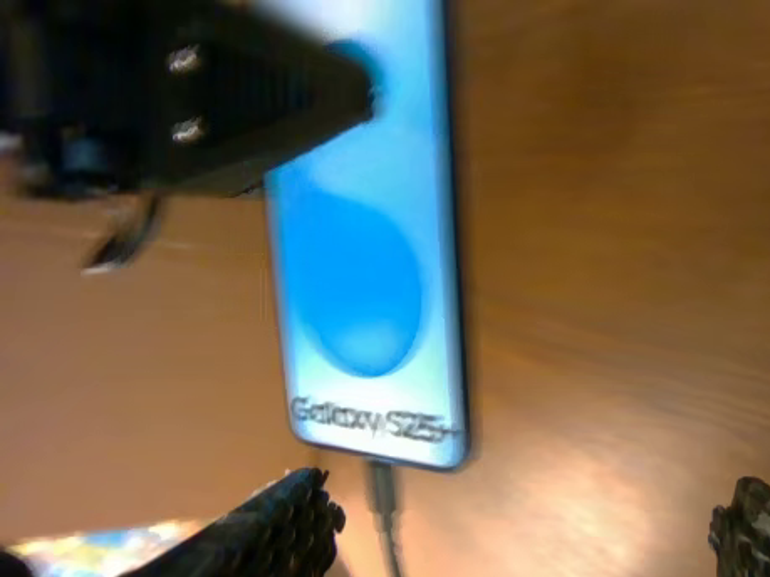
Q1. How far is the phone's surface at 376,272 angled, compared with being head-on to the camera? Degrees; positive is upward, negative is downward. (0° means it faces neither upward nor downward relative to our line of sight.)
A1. -8

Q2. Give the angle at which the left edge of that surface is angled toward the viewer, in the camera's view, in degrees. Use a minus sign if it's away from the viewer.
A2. -44

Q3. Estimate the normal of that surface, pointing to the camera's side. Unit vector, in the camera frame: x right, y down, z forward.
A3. [-0.68, 0.12, -0.72]

